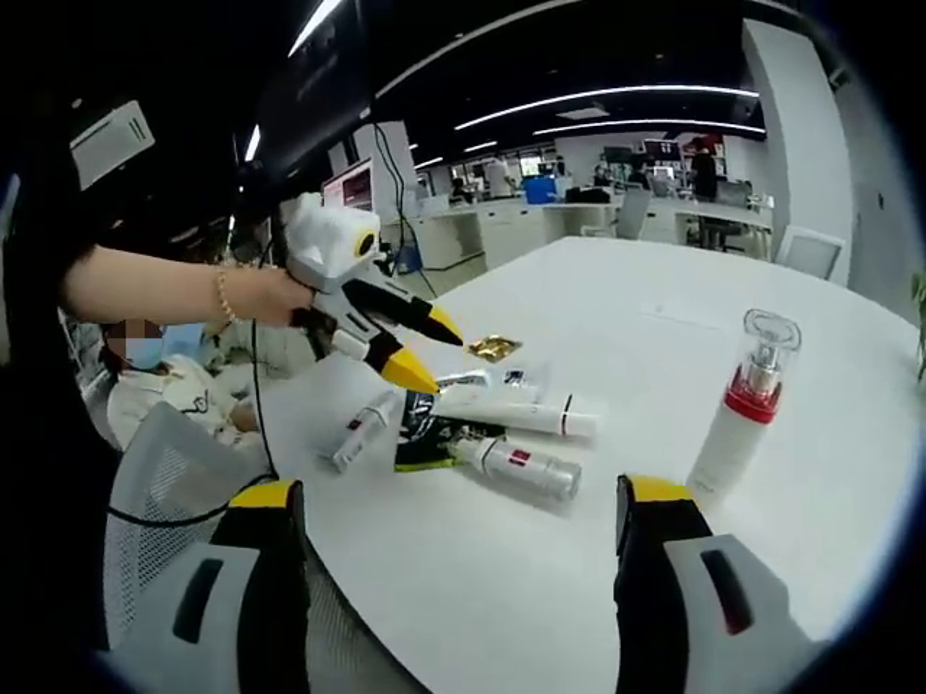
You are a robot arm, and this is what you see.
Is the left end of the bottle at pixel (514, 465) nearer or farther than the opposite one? farther
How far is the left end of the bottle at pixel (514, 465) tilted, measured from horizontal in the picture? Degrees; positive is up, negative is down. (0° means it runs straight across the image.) 20
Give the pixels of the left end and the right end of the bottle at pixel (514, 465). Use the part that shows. (451, 440) and (578, 486)
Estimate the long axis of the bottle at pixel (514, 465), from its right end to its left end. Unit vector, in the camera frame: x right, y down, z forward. [-0.78, -0.13, 0.61]
